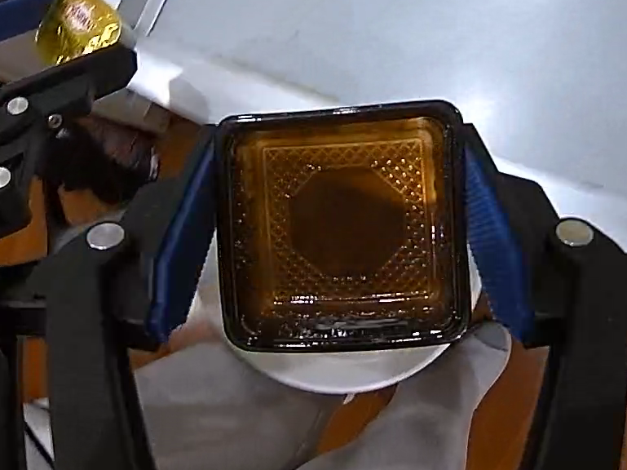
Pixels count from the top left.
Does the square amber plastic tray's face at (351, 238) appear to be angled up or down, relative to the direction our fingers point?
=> Up.
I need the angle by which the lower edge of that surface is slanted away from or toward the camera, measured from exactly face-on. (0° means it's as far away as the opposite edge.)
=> 5° away from the camera.
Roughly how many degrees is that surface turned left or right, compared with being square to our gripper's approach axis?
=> 7° left.
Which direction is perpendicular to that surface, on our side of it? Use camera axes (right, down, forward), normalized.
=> [-0.15, 0.08, -0.99]
